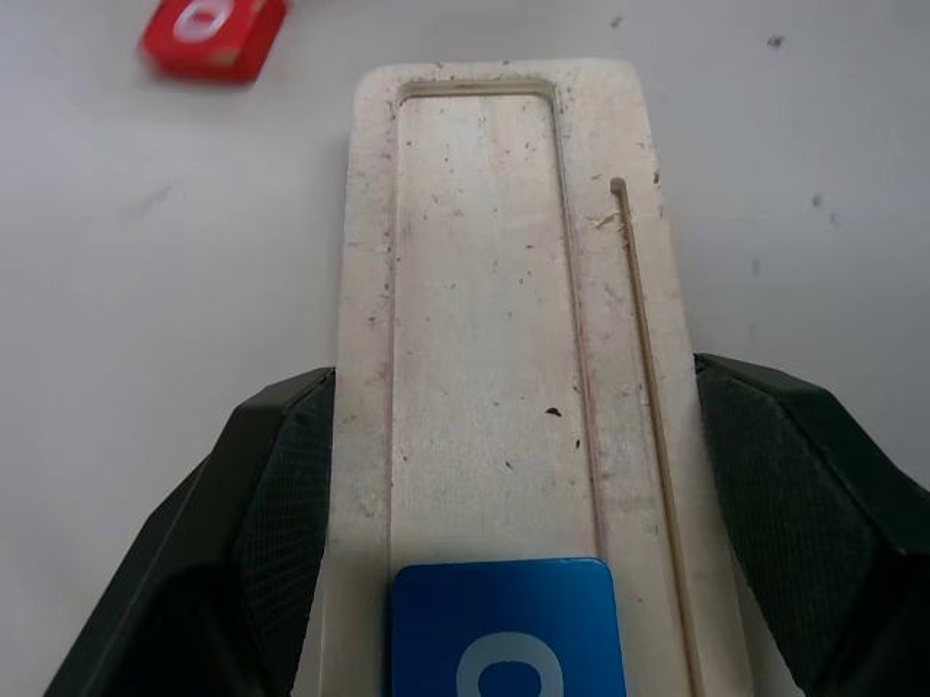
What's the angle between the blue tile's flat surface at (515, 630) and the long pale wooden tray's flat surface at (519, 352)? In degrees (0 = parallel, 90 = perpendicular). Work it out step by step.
Normal (right, down, forward): (-0.01, -0.40, -0.92)
Other normal: (-0.04, -0.36, -0.93)
Result: 3°
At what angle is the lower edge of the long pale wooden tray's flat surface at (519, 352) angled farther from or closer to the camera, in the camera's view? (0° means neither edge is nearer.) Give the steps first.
Normal (right, down, forward): (-0.04, -0.36, -0.93)
Result: 21° closer
